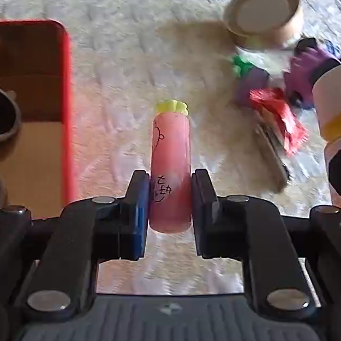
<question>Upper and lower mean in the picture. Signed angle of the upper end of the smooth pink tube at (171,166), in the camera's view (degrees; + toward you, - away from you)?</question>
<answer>-39</answer>
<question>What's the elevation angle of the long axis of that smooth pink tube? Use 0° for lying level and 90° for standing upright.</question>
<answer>4 degrees</answer>
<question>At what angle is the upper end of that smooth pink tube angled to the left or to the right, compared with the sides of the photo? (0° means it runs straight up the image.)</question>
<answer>0 degrees</answer>
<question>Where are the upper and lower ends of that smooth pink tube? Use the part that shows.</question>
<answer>(170,100) and (171,233)</answer>
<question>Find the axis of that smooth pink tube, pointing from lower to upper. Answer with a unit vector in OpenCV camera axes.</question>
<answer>x=0.00, y=-0.79, z=0.61</answer>
